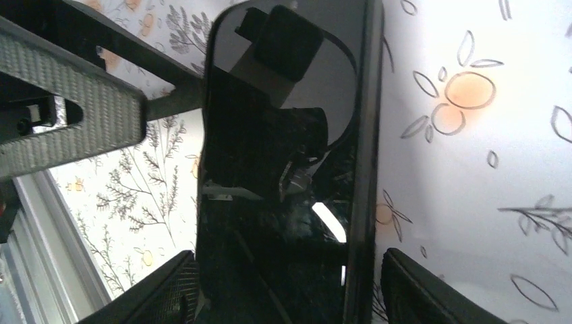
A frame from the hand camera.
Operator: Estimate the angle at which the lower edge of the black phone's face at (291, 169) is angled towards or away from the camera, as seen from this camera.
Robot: 1° towards
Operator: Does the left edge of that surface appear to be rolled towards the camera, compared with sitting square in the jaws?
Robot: no
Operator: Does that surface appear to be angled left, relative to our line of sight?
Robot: yes
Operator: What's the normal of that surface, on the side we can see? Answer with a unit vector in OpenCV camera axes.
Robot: [-0.34, -0.04, -0.94]
